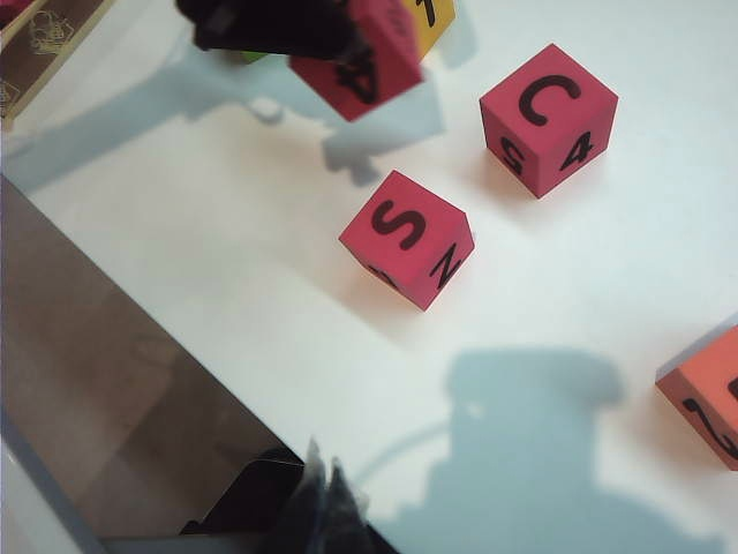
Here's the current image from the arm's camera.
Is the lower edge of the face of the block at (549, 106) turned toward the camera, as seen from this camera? Yep.
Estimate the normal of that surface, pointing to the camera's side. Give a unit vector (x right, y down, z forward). [-0.29, -0.29, -0.91]
